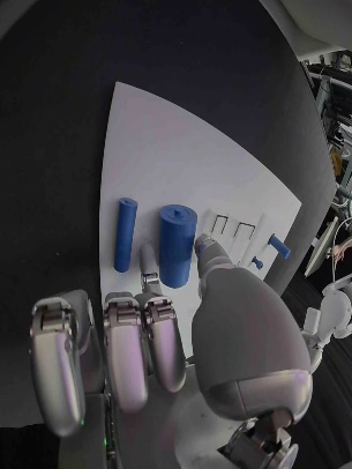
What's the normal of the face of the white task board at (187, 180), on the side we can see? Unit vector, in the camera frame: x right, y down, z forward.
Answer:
[0.46, 0.45, -0.76]
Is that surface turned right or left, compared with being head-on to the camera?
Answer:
right
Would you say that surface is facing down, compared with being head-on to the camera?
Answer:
yep
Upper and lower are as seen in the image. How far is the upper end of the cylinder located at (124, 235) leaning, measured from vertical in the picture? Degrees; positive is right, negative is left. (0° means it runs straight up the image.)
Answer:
6
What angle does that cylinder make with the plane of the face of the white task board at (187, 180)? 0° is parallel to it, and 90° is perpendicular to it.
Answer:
5 deg
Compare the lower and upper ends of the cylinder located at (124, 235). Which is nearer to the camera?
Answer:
the upper end
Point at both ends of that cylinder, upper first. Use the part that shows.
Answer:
(129, 198) and (121, 272)
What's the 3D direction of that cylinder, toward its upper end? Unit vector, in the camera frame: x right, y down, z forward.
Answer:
[0.30, -0.85, -0.43]
